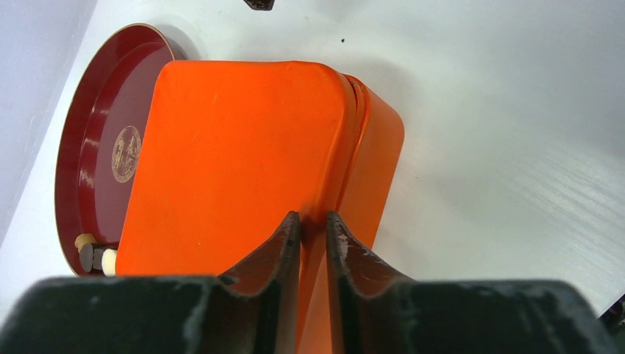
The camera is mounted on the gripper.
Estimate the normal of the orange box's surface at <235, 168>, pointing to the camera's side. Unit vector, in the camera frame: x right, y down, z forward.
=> (-0.56, -0.09, -0.82)
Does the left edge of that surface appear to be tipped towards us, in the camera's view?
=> No.
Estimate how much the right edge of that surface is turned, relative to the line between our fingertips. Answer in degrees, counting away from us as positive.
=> -33
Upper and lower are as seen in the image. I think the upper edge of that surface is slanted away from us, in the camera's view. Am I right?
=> Yes.
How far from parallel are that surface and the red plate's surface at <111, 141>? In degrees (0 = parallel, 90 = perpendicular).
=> 2°.
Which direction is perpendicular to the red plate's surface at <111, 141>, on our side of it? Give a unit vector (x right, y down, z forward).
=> (-0.56, -0.12, -0.82)
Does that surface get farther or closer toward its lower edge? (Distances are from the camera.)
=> Closer.
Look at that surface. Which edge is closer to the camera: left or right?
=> Right.
